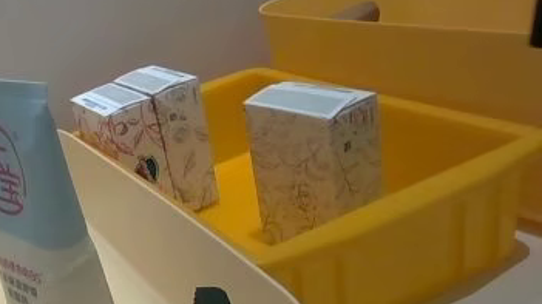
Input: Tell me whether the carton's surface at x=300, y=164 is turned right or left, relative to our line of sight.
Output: Left.
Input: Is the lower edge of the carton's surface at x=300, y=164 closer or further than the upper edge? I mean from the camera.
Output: Further.
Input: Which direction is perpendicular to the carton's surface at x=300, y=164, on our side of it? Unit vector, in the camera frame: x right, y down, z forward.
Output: [-0.66, 0.41, -0.62]
